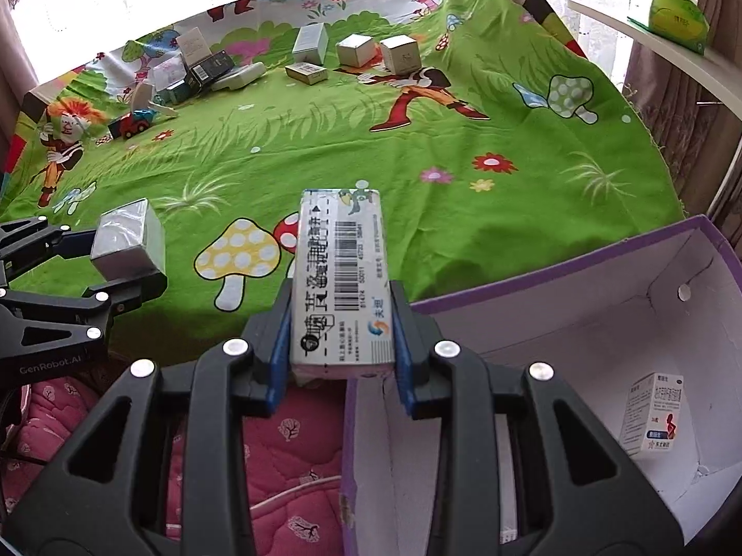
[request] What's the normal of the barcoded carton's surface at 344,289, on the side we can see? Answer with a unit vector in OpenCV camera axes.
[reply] (0.08, -0.44, -0.89)
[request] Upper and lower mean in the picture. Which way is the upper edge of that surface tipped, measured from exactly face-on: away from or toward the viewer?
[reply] Away
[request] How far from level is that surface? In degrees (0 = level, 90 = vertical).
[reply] 12 degrees
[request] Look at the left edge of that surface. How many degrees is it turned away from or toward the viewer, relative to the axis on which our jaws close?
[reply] 0 degrees
